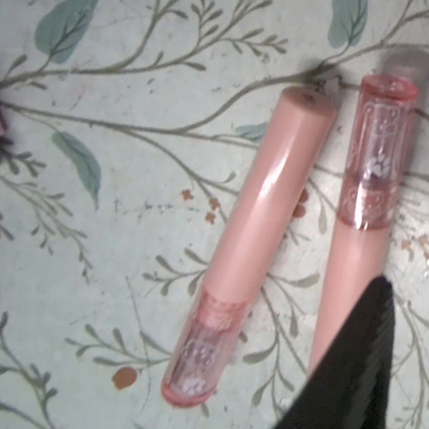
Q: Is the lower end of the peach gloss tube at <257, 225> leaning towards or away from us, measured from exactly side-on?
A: Away
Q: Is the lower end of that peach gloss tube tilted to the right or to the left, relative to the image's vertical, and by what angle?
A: Left by 23 degrees
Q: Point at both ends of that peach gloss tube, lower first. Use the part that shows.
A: <178, 406> and <315, 91>
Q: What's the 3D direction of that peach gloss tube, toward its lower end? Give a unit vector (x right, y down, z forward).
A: (-0.25, 0.76, 0.60)
